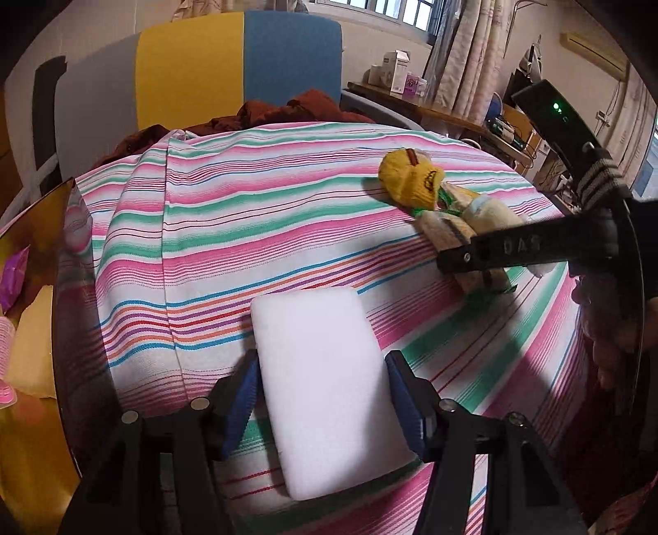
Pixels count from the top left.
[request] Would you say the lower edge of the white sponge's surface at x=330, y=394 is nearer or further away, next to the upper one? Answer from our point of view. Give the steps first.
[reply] Normal (right, down, forward): [0.15, -0.62, -0.77]
Result: nearer
